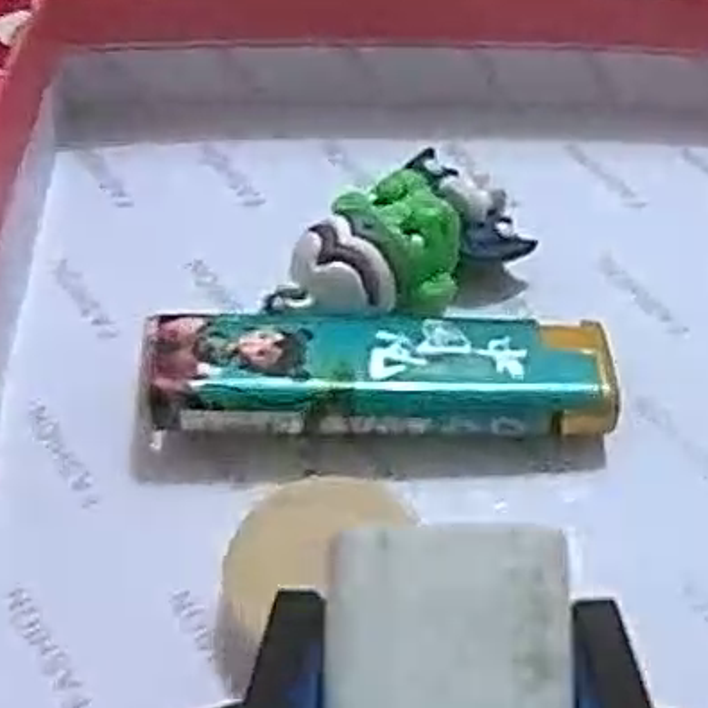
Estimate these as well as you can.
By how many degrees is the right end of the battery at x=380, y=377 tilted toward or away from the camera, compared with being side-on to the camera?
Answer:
Away by 6 degrees.
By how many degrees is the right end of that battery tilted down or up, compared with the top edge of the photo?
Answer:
Down by 1 degree.
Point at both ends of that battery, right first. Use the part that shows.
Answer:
x=619, y=380 and x=142, y=373
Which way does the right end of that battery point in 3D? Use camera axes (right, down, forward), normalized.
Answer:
x=1.00, y=0.02, z=0.07
